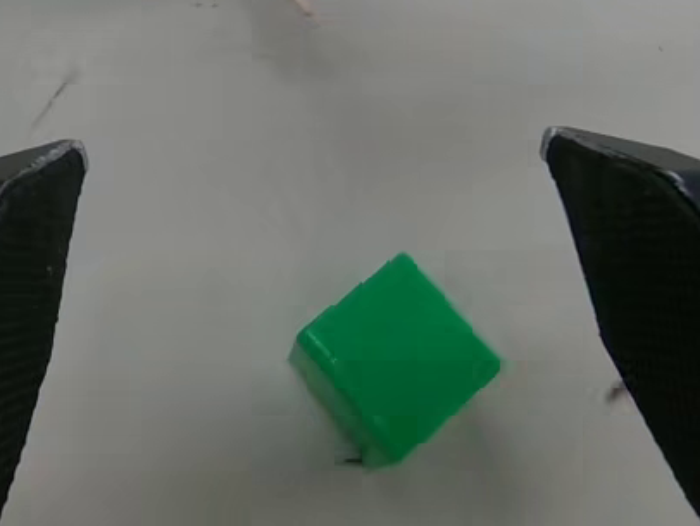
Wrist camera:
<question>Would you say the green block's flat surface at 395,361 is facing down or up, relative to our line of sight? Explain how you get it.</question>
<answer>Normal (right, down, forward): [0.07, -0.31, -0.95]
Result: Up</answer>
